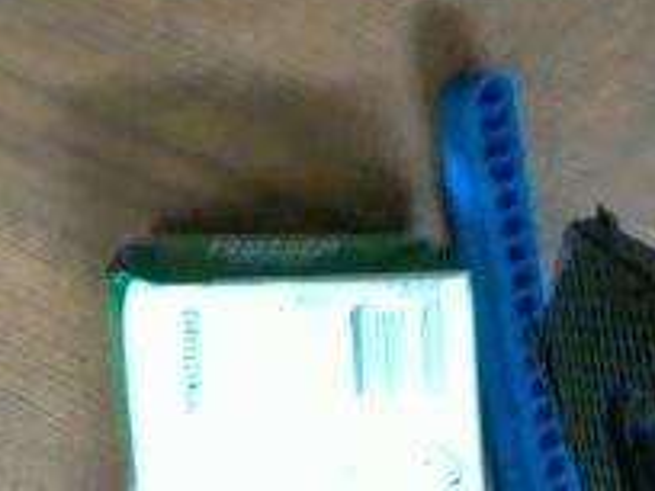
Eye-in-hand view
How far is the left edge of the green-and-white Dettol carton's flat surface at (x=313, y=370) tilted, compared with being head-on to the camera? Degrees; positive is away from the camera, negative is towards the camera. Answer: -10
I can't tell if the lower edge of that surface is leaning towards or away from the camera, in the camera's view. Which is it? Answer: away
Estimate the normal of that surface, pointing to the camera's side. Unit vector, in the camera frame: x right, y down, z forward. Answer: (0.18, 0.22, -0.96)
